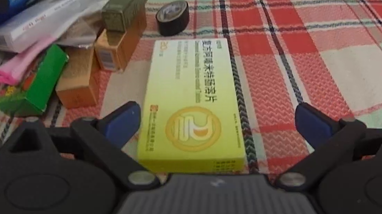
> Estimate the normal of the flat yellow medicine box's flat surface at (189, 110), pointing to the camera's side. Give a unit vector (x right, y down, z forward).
x=-0.09, y=-0.62, z=-0.78
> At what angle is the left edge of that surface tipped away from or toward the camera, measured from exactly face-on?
Away from the camera by 7 degrees
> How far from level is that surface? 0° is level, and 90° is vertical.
3 degrees
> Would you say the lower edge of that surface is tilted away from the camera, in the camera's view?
No
